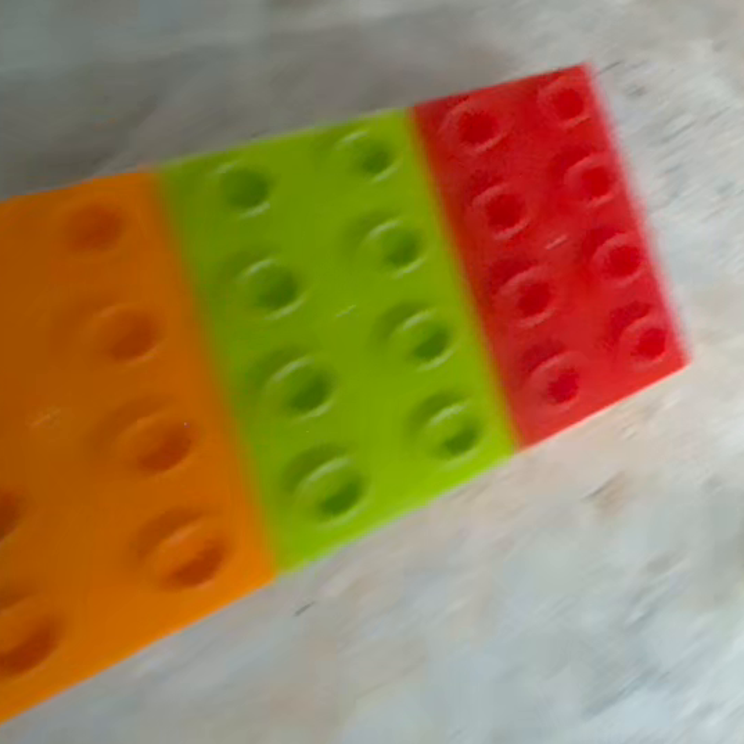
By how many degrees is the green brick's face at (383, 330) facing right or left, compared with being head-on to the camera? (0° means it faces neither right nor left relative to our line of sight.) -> 15° right
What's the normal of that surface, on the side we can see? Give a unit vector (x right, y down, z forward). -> x=0.26, y=-0.07, z=-0.96
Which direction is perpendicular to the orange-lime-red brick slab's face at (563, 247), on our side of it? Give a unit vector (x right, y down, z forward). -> x=0.19, y=-0.04, z=-0.98
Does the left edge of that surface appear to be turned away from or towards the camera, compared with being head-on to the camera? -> Towards
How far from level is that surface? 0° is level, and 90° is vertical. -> 4°
